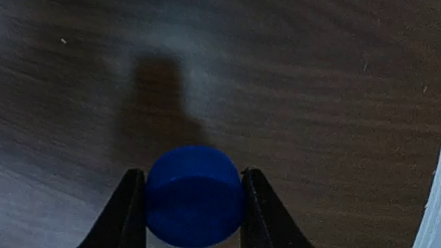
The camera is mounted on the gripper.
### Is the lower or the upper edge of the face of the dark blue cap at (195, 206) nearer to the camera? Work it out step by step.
Normal (right, down, forward): (0.11, 0.38, -0.92)
Result: The upper edge

